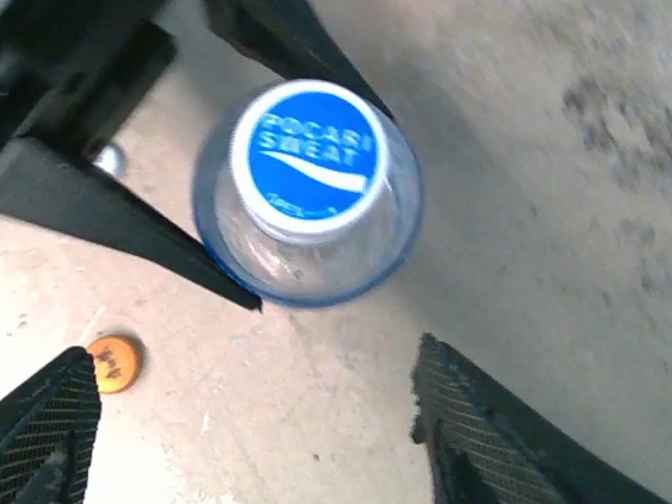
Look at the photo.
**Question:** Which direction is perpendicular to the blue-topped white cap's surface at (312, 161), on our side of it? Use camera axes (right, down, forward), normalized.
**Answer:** x=0.09, y=-0.01, z=-1.00

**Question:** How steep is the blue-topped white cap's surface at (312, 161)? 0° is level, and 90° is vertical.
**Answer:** 10 degrees

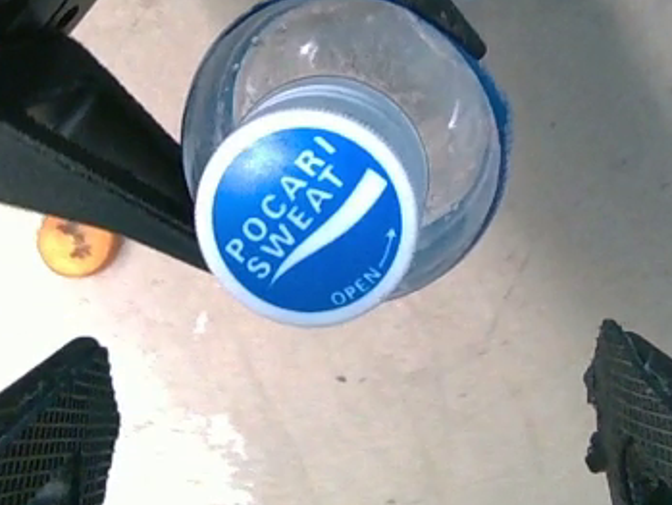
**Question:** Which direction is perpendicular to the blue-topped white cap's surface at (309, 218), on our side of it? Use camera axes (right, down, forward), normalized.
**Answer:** x=-0.11, y=0.33, z=-0.94

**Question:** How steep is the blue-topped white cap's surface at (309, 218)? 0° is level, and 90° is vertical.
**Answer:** 19 degrees

